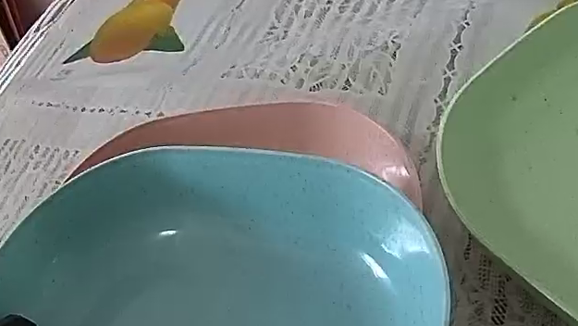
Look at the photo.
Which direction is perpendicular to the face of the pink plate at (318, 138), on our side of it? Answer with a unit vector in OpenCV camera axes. x=-0.40, y=-0.34, z=-0.85
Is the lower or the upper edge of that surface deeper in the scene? Upper.
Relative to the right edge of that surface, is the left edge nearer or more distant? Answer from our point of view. More distant.
